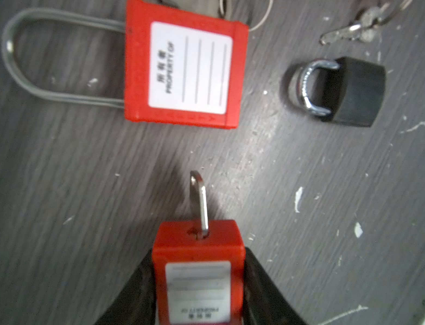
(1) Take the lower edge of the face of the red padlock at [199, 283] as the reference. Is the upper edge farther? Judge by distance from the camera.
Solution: No.
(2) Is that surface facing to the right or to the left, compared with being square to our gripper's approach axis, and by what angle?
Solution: 2° right.
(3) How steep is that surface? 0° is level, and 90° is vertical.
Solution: 10°.
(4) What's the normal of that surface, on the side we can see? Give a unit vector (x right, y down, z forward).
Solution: [0.12, 0.18, -0.98]
